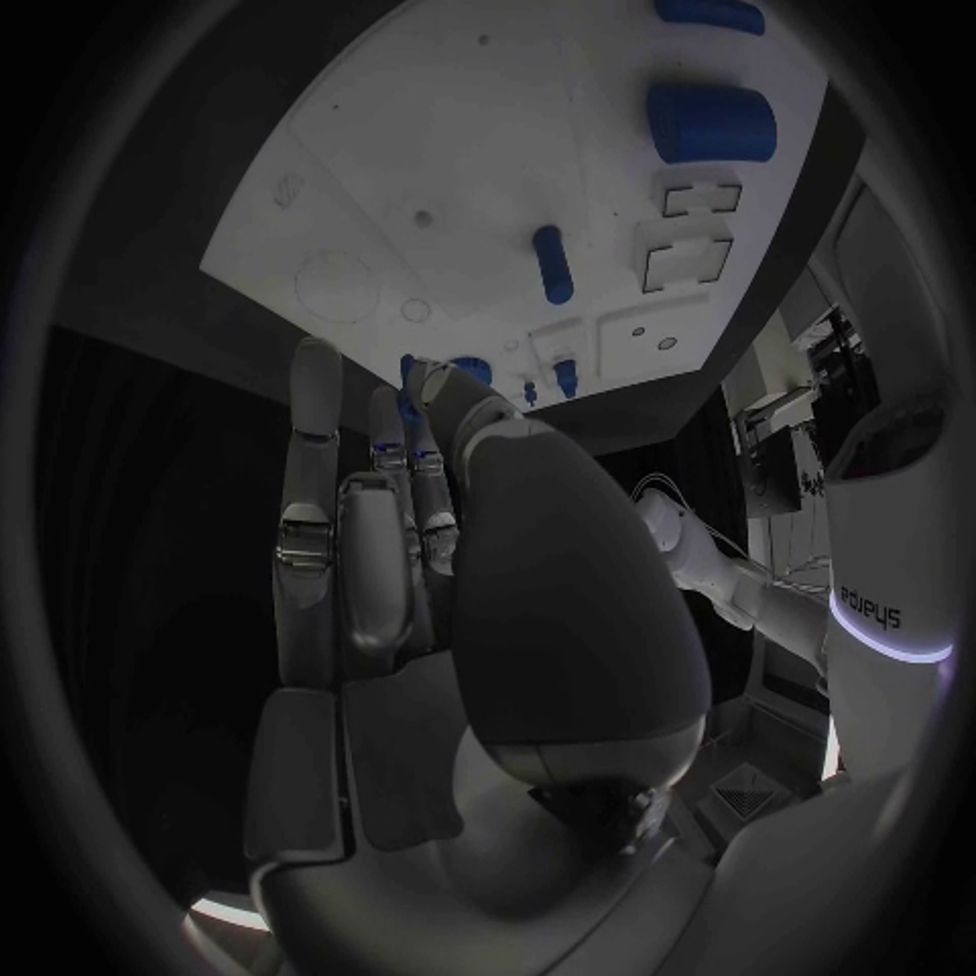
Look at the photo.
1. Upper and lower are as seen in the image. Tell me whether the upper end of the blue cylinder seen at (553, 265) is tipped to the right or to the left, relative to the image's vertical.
to the left
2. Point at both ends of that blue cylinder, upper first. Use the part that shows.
(543, 227) and (562, 303)
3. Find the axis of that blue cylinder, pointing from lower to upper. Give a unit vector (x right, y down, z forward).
x=-0.15, y=-0.99, z=0.02
